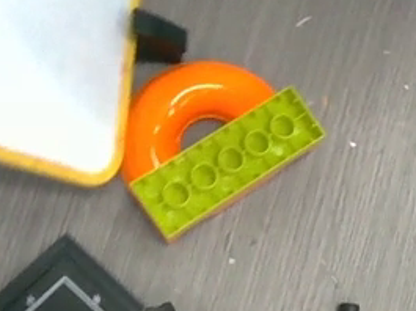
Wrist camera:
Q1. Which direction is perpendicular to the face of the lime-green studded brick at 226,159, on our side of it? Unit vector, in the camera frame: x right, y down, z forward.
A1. x=0.08, y=-0.23, z=-0.97

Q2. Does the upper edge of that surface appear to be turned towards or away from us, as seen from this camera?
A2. away

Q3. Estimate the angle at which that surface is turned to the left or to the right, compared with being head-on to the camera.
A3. 6° right

